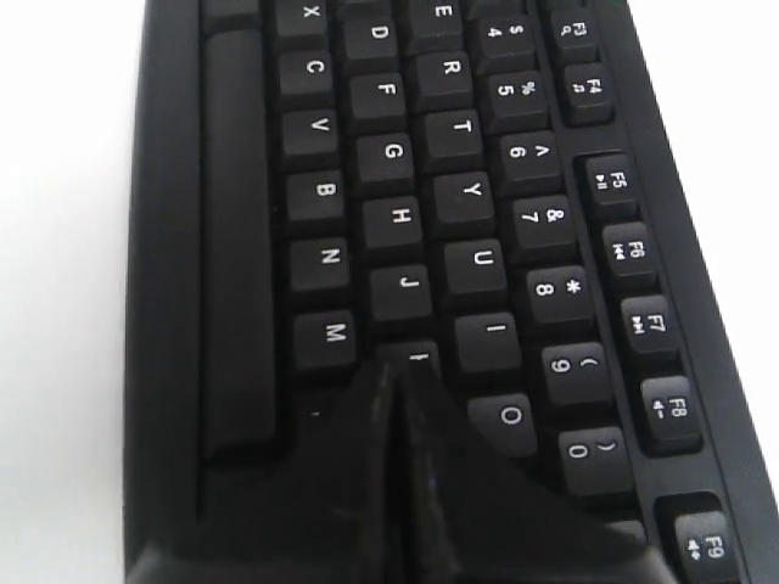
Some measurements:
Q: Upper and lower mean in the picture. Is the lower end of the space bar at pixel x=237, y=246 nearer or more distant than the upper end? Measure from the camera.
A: nearer
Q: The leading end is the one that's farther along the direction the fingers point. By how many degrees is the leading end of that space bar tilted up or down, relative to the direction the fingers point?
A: 50 deg up
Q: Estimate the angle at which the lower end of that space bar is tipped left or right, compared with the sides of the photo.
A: 1 deg right
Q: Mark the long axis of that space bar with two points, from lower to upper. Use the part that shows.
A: x=240, y=456 and x=233, y=29
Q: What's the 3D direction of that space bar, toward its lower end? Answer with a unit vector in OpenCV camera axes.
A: [0.10, 0.95, -0.30]
